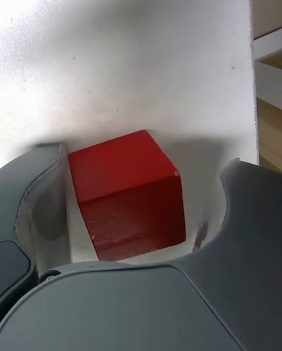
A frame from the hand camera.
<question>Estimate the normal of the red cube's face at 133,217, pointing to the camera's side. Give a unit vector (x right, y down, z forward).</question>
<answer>[0.32, 0.46, -0.83]</answer>
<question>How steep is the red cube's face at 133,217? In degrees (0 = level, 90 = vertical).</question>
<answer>6 degrees</answer>
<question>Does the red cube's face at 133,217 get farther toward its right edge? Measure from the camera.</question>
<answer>yes</answer>
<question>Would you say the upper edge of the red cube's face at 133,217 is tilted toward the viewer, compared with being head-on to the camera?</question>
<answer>yes</answer>
